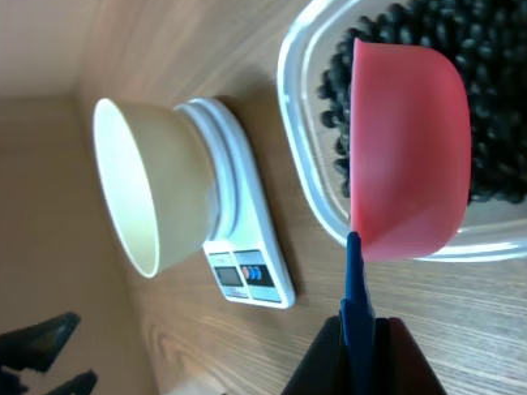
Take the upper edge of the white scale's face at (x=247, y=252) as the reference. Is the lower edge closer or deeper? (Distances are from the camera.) deeper
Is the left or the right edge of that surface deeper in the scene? left
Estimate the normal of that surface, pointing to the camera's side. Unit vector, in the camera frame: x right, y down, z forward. [-0.82, 0.33, -0.46]
